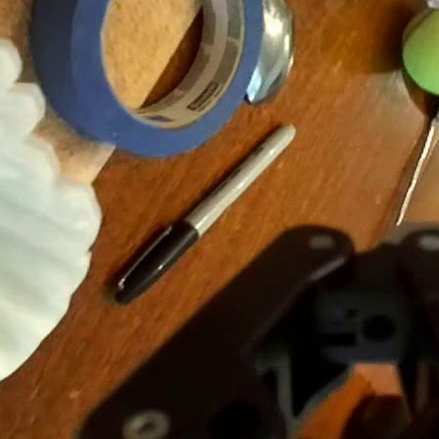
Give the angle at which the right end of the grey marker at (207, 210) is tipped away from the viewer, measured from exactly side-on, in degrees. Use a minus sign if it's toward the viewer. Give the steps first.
Ends: right (293, 126); left (115, 300)
Axis, left to right (right, down, forward): x=0.65, y=-0.66, z=0.37
Result: 22

